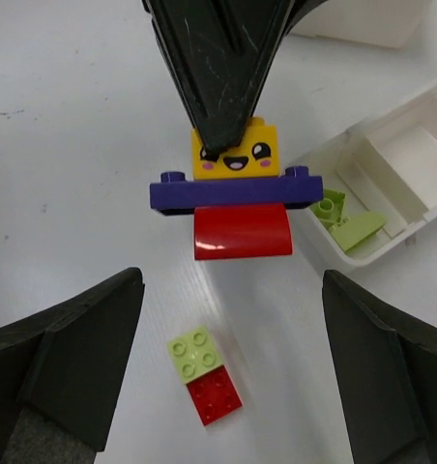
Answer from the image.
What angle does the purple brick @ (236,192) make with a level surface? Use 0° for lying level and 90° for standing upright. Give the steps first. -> Ends: right (322,187); left (150,197)
Axis, left to right (right, down, forward): (1.00, -0.07, 0.05)
Up: (-0.05, -0.35, -0.93)
Result: 4 degrees.
